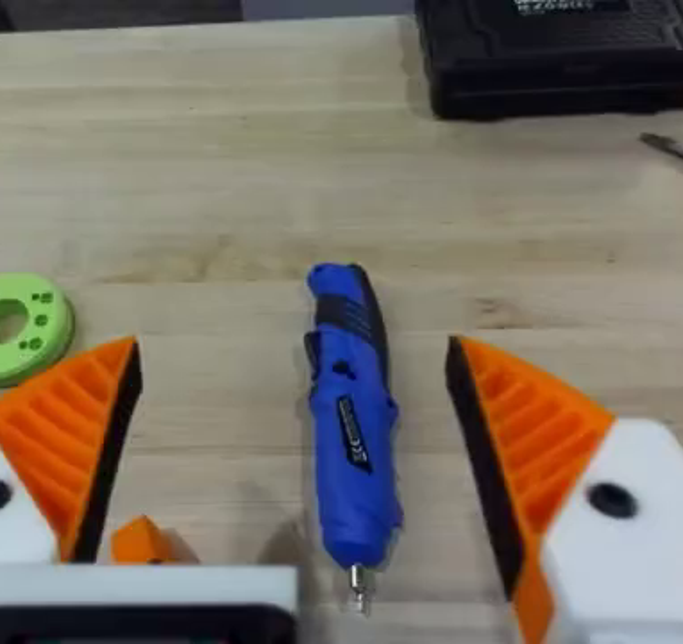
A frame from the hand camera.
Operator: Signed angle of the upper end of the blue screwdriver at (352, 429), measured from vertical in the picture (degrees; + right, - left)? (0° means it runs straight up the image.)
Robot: -3
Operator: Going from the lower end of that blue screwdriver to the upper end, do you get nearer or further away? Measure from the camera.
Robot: Further away.
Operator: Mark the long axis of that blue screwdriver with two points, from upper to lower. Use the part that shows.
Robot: (344, 262) and (360, 612)
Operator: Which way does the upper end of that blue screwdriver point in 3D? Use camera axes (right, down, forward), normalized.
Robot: [-0.03, -0.86, 0.51]
